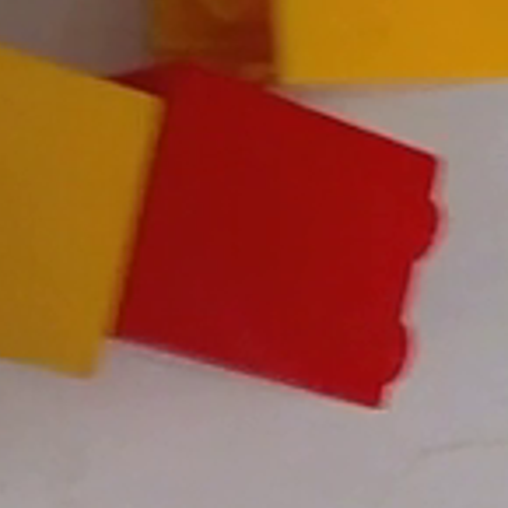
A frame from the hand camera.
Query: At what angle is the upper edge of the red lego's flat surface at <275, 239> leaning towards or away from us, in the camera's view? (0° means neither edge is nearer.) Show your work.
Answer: Normal (right, down, forward): [0.53, 0.02, -0.85]
Result: towards us by 1°
